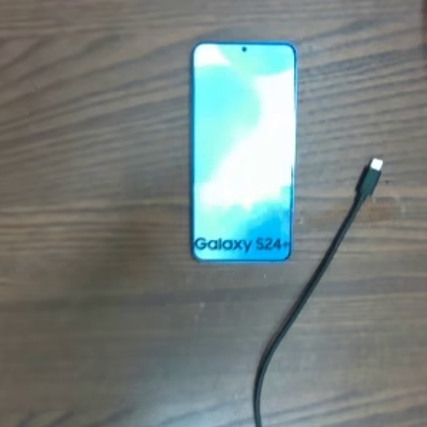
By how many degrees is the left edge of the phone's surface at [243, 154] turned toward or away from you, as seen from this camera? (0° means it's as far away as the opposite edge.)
4 degrees toward

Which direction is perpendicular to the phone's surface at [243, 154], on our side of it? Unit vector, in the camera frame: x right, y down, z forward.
[0.01, 0.05, -1.00]

